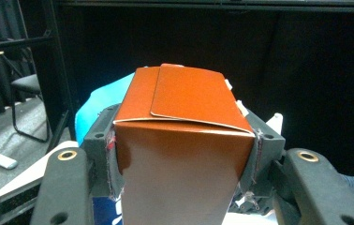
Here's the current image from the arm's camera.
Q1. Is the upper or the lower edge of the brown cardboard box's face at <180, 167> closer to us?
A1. the upper edge

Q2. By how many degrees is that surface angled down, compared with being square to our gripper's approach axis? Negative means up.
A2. 10

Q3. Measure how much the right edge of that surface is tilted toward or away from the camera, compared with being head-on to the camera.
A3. 4 deg away from the camera

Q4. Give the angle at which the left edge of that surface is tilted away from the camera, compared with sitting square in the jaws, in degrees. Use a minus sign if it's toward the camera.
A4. 3

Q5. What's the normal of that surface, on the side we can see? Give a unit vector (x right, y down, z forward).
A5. x=0.04, y=0.46, z=-0.89

